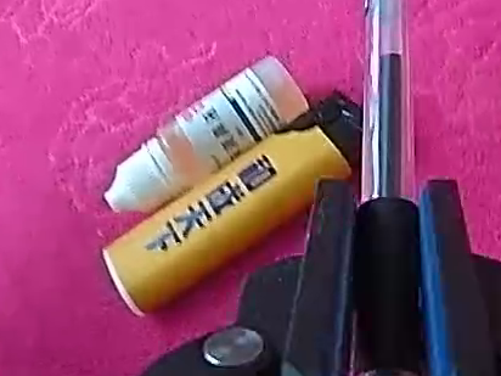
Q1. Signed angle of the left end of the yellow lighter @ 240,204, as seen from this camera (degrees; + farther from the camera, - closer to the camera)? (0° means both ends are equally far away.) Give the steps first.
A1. Ends: left 117,292; right 362,113
Axis, right to left (right, down, forward): (-0.80, 0.59, -0.02)
Result: 0

